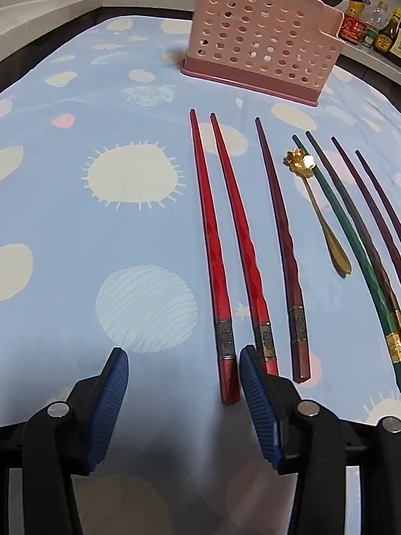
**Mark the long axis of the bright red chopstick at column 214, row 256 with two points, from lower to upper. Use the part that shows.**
column 232, row 404 and column 191, row 109

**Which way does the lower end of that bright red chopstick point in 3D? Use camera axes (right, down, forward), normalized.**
(0.09, 0.86, -0.51)

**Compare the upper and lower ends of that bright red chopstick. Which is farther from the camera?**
upper

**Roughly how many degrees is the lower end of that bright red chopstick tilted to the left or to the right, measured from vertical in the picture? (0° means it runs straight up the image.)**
right by 8 deg

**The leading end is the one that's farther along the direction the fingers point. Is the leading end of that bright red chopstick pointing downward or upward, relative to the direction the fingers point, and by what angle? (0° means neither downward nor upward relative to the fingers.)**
up by 45 deg

